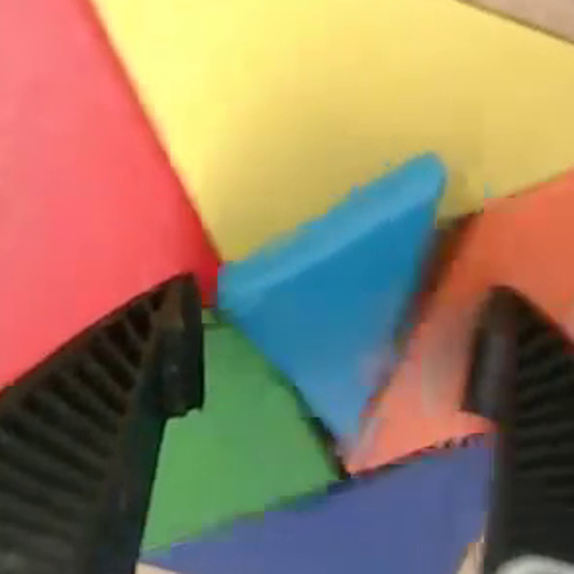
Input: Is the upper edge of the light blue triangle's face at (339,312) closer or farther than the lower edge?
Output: Closer.
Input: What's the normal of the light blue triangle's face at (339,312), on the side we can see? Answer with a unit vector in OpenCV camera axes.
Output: [0.04, 0.56, -0.83]
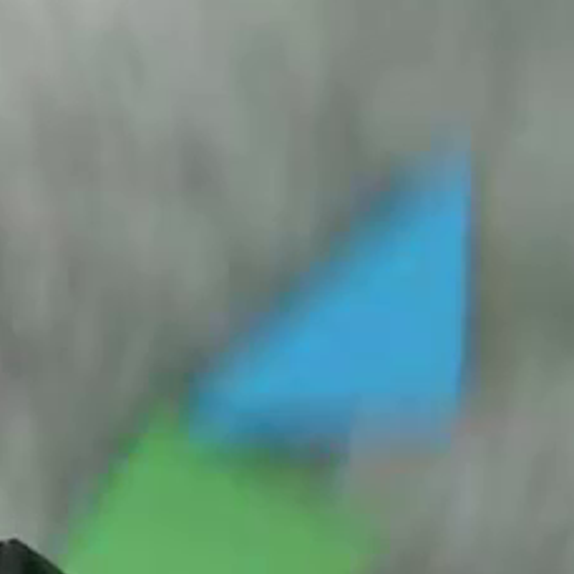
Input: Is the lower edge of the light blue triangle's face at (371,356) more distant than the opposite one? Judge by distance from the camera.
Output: Yes.
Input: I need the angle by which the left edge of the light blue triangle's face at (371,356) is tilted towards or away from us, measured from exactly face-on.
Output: Towards by 23°.
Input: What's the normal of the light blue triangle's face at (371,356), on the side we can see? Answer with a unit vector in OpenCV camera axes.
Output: [0.34, 0.14, -0.93]
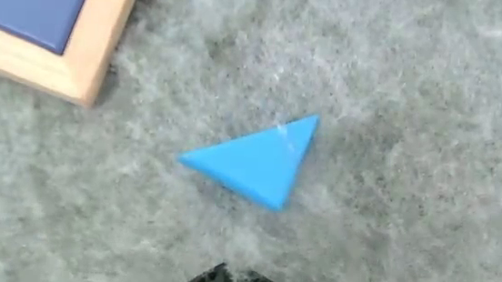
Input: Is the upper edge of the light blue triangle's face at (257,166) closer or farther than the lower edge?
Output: Farther.
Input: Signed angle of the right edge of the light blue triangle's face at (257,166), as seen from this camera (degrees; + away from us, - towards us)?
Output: 13
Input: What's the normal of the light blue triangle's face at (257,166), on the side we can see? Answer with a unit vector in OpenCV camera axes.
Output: [0.21, -0.26, -0.94]
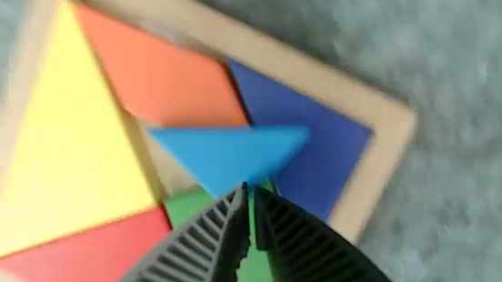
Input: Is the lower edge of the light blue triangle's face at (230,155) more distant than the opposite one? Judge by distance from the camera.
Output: Yes.
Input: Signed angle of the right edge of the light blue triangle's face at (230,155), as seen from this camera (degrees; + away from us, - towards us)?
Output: -14
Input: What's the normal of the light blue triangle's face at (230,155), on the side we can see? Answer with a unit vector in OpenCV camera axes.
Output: [-0.19, 0.11, -0.98]
